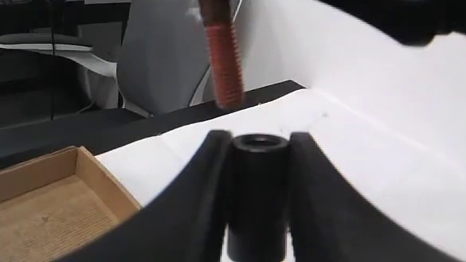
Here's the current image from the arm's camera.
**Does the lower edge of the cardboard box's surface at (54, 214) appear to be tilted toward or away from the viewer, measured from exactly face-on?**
toward

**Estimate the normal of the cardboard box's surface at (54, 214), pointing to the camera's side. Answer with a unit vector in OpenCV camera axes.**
x=0.08, y=-0.84, z=-0.53

